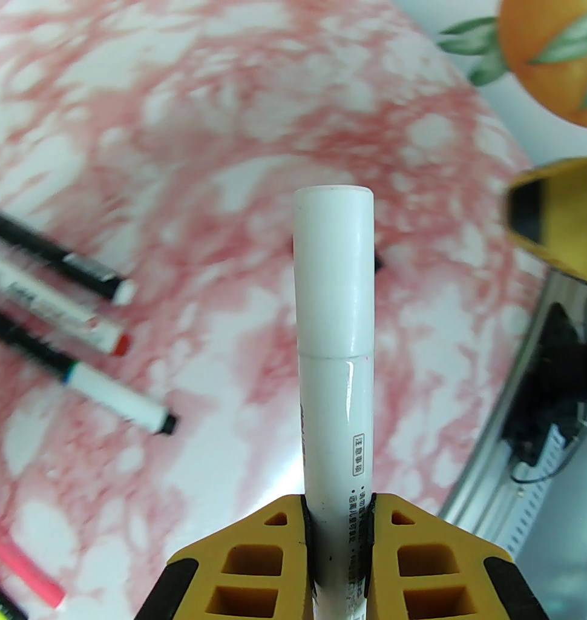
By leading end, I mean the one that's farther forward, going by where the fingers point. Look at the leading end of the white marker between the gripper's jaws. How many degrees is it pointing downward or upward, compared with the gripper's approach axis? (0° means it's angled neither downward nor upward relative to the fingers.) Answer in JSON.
{"direction": "up", "degrees": 70}

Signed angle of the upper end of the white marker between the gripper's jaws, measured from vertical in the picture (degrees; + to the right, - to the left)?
0

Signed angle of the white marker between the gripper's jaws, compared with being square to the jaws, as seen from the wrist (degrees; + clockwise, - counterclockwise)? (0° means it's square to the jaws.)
-1

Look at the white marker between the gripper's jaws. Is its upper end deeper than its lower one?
nope

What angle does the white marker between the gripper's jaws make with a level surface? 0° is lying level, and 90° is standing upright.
19 degrees

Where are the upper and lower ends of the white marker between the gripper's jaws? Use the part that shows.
<334, 186> and <337, 619>

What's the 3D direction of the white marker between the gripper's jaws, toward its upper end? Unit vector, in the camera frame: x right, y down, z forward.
x=-0.02, y=-0.99, z=-0.12

